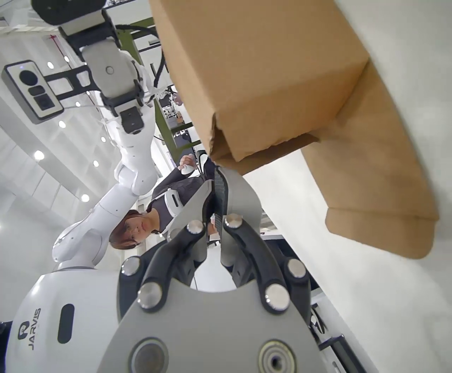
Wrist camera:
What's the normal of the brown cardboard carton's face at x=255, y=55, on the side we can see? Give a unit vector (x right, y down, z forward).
[0.05, -0.09, -0.99]

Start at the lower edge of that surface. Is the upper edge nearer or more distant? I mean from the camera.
more distant

